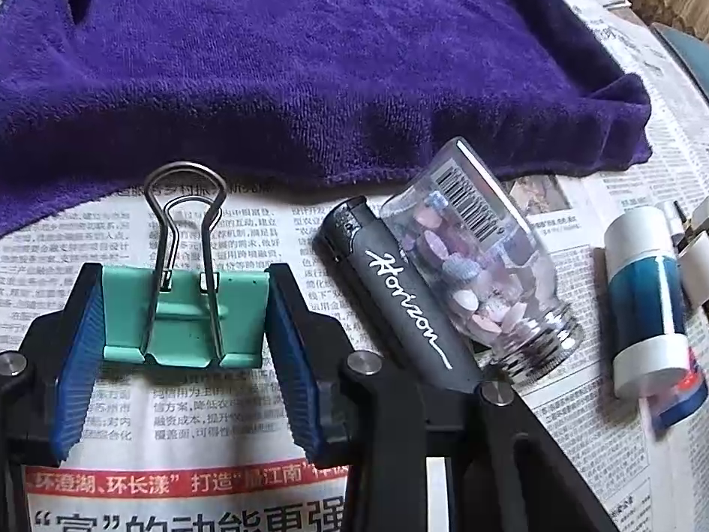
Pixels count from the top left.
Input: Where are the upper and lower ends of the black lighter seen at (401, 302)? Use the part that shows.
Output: (332, 208) and (465, 398)
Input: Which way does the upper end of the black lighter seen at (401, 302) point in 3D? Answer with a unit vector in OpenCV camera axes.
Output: [-0.58, -0.79, 0.19]
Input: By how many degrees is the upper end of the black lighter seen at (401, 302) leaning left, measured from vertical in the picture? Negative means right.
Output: 35
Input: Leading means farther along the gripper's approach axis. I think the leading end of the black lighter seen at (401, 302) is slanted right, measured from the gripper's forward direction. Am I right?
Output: no
